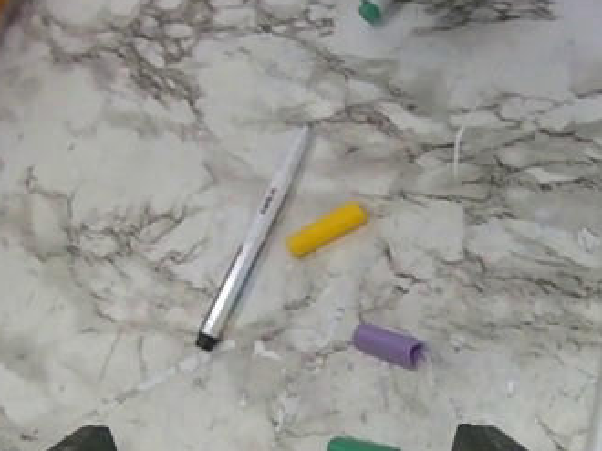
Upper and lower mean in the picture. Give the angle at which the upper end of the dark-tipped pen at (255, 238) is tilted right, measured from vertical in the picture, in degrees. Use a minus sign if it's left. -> 25
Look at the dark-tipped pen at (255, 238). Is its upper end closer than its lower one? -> no
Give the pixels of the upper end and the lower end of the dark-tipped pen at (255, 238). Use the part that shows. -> (309, 126) and (203, 348)
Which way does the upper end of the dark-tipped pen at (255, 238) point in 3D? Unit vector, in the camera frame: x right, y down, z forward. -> (0.41, -0.87, 0.26)
